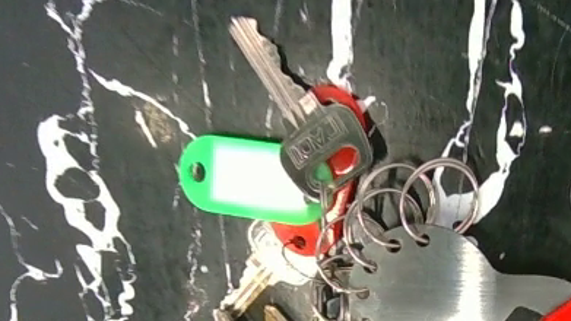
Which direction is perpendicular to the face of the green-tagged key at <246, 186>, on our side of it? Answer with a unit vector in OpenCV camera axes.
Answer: (-0.44, 0.09, -0.89)
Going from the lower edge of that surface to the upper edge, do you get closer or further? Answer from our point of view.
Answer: Closer
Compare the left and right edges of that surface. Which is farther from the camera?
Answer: Left
